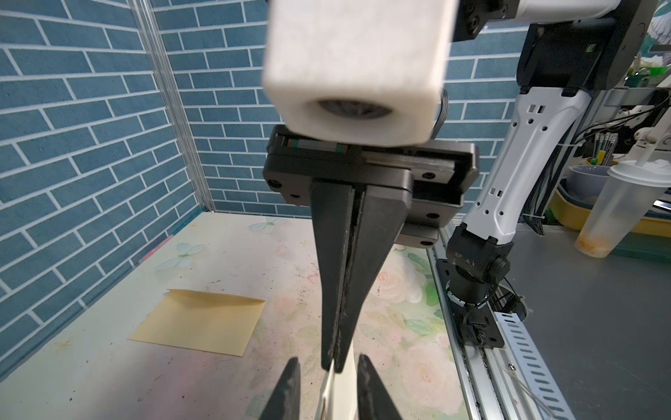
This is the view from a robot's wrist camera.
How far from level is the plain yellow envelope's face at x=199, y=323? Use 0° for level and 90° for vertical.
0 degrees
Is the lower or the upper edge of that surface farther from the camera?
The upper edge
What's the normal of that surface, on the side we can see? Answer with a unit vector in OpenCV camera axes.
(-0.02, -0.87, -0.49)
